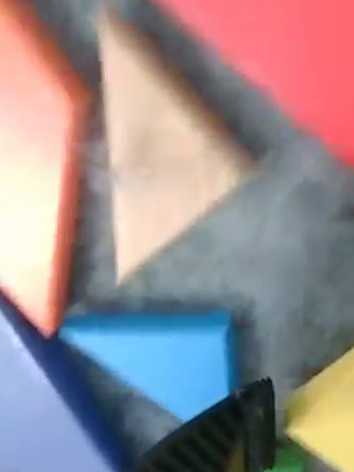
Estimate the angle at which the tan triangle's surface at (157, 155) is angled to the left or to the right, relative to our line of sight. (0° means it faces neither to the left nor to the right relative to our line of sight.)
Left by 18 degrees
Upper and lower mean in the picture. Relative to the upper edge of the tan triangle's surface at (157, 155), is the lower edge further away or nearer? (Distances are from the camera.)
Further away
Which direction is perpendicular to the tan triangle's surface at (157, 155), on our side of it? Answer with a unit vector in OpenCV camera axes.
(-0.27, 0.37, -0.89)
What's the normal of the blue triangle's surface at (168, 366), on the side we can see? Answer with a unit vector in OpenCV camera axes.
(-0.26, 0.36, -0.90)
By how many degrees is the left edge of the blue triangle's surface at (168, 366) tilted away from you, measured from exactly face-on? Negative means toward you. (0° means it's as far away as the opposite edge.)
18
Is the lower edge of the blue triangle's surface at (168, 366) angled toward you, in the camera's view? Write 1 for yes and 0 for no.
0
